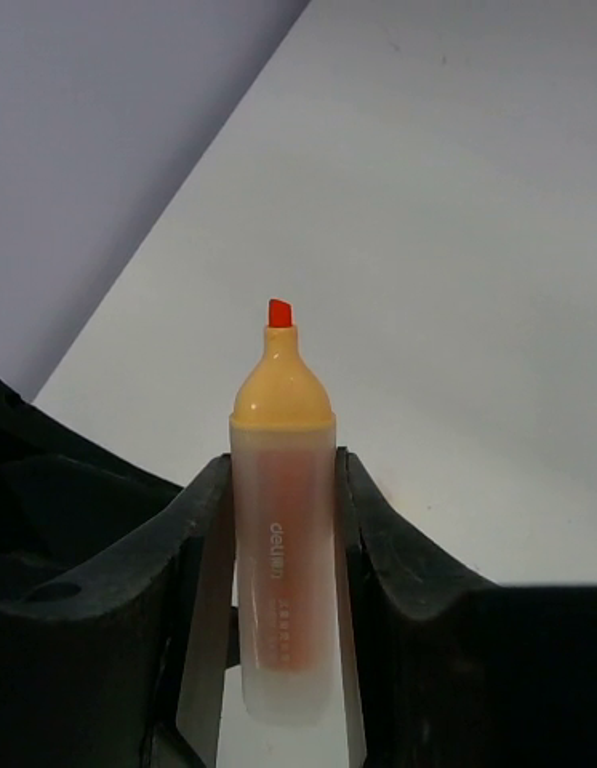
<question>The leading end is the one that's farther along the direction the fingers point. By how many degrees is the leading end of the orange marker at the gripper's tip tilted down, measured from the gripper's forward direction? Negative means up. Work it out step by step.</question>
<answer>Ends: upper (282, 299); lower (286, 724)
Axis, lower to upper (right, down, forward): (0.00, -0.97, -0.24)
Fingers: (0.01, -0.76, 0.65)
Result: -54</answer>
